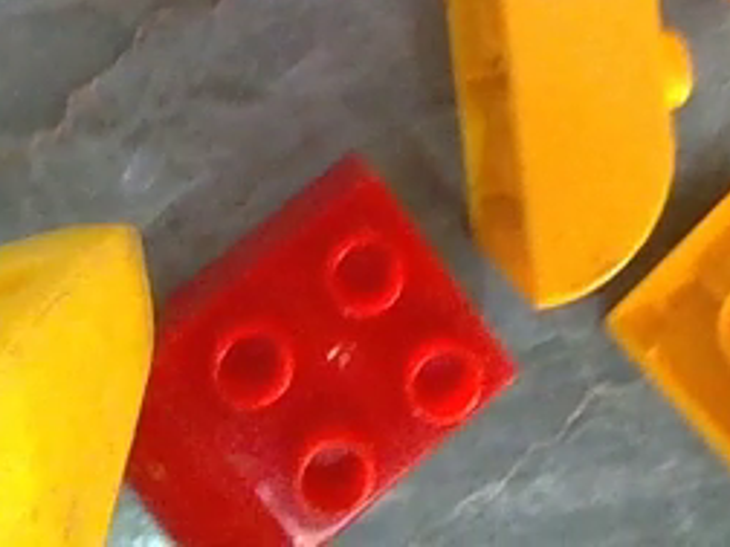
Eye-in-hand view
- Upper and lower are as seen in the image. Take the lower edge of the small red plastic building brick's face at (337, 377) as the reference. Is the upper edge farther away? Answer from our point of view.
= No.
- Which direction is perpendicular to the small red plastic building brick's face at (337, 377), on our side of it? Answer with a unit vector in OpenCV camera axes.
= [0.07, 0.15, -0.99]
